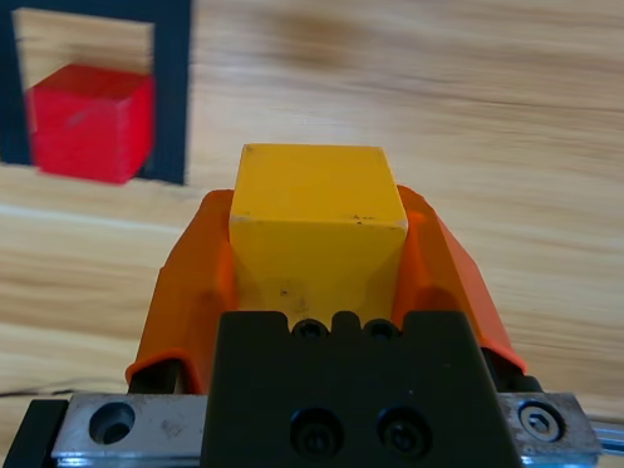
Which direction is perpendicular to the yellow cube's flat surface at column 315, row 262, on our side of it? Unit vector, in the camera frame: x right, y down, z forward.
x=0.01, y=0.60, z=-0.80
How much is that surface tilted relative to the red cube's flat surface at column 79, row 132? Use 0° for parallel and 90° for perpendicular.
2°
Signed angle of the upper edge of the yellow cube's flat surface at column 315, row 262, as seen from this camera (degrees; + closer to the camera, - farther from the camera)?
40
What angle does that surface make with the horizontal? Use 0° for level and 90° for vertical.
3°
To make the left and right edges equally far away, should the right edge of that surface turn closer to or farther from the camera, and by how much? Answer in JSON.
{"turn": "closer", "degrees": 1}
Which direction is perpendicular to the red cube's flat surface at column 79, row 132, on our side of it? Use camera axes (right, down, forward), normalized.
x=-0.02, y=0.57, z=-0.82
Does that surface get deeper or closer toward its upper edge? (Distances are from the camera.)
closer
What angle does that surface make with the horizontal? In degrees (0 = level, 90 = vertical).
1°
